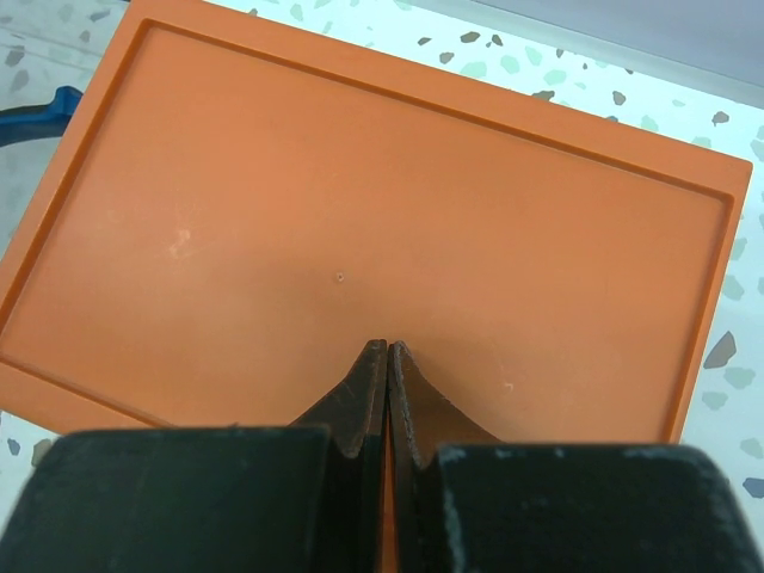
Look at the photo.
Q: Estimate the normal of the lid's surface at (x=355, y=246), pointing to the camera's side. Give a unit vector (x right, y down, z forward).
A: [-0.07, -0.17, -0.98]
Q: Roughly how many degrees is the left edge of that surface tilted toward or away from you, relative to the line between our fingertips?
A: Away from me by 3°
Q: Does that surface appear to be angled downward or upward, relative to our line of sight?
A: Upward
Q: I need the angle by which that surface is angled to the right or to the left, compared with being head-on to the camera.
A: To the left by 8°
